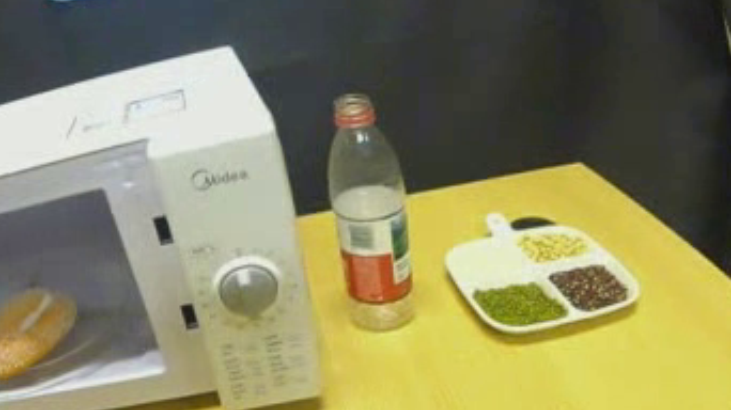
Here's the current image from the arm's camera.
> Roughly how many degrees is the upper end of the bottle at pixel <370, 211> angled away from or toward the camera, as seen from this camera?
Toward by 17 deg.
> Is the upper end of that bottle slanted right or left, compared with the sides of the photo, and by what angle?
Left by 7 deg.
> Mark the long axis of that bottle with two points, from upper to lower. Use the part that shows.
<352, 94> and <380, 330>
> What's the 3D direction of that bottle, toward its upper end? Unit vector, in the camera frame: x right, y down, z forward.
(-0.10, -0.96, -0.27)
